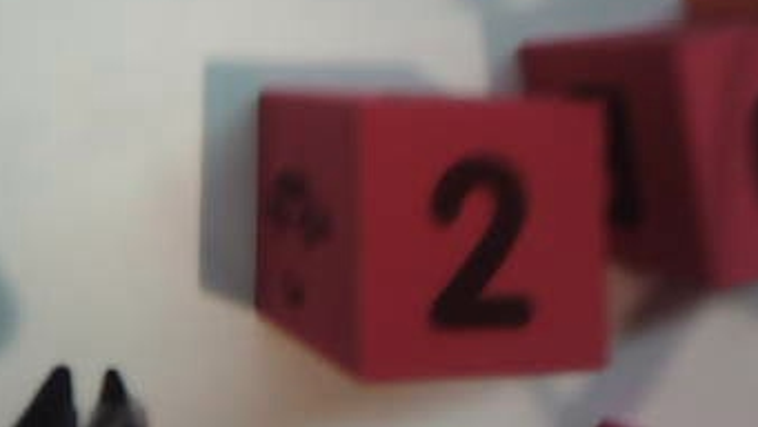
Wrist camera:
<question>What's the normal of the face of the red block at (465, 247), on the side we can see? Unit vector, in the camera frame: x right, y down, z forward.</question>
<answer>[0.48, 0.09, -0.87]</answer>
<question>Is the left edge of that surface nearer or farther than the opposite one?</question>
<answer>nearer</answer>
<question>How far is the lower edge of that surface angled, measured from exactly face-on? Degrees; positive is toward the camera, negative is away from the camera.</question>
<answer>-8</answer>
